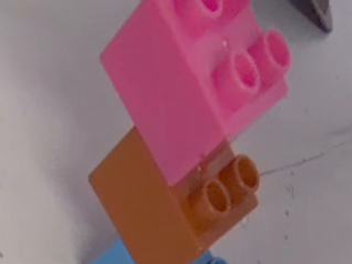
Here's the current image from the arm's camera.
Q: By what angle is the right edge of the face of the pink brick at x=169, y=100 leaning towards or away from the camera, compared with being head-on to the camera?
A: 34 degrees towards
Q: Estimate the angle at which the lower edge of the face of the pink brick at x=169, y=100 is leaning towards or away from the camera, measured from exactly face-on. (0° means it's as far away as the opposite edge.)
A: 7 degrees away
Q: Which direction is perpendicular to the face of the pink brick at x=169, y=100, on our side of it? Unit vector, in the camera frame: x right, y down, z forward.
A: (-0.55, 0.12, -0.83)
